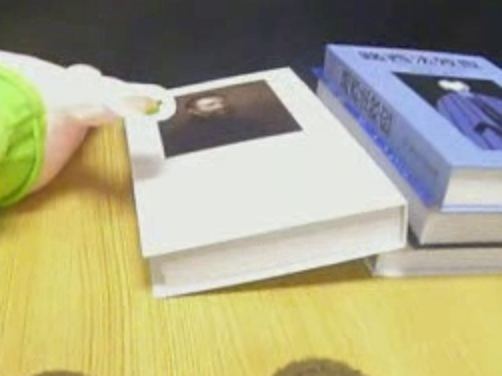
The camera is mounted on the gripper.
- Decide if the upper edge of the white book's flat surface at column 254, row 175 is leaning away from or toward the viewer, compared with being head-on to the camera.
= Away from the viewer.
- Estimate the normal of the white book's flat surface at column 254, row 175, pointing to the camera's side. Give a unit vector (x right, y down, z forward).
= [-0.13, -0.84, -0.53]
